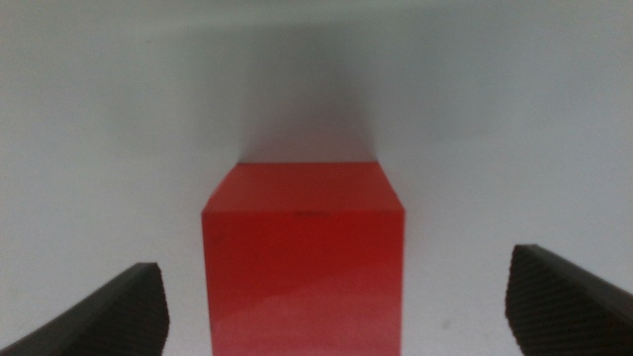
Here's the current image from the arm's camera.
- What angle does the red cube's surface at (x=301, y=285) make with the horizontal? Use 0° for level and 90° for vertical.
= 2 degrees.
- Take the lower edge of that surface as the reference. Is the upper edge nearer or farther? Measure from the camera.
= Nearer.
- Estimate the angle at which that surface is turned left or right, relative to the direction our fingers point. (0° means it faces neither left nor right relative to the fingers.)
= Right by 1 degree.
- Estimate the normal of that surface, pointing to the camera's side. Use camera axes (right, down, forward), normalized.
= (0.02, 0.25, -0.97)
